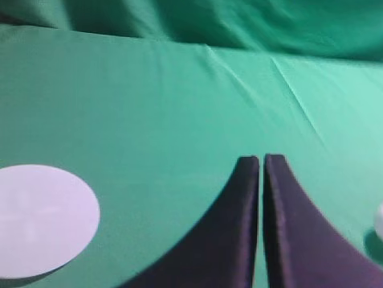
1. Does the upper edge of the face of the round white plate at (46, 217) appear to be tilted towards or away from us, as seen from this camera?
Away from us
